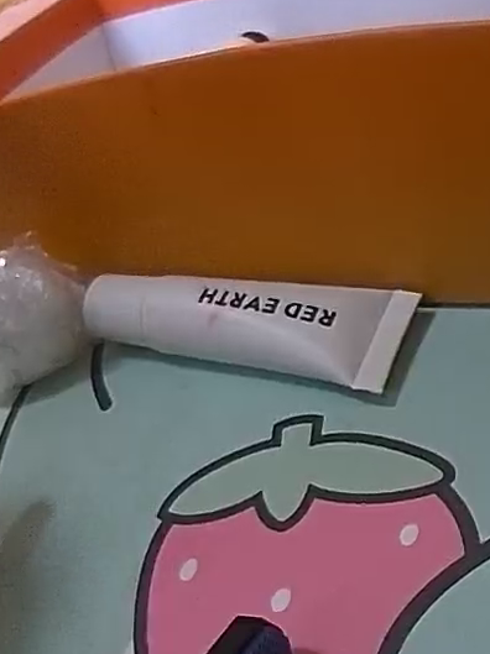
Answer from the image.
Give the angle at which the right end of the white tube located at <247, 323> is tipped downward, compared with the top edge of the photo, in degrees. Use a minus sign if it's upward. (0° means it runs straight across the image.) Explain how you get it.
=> Ends: right <412, 346>; left <84, 303>
Result: 7
